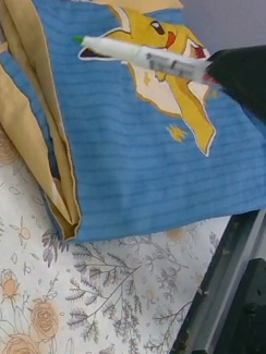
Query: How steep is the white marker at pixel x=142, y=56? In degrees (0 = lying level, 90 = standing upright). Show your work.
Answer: Ends: left x=73, y=38; right x=220, y=75
Axis, right to left (right, down, forward): x=-0.91, y=-0.39, z=-0.13
Up: x=0.82, y=-0.36, z=-0.45
Result: 34°.
